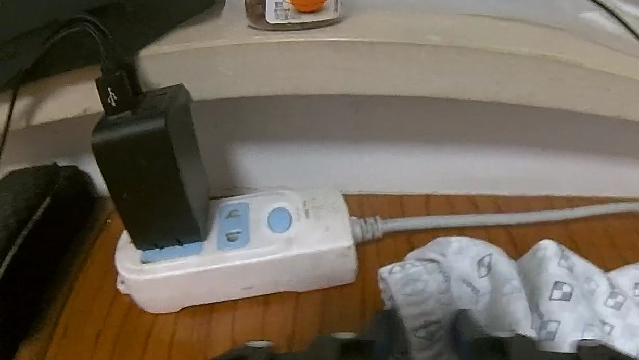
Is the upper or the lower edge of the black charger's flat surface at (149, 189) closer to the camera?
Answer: The upper edge.
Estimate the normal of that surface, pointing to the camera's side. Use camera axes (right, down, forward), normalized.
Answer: (0.14, 0.58, -0.81)
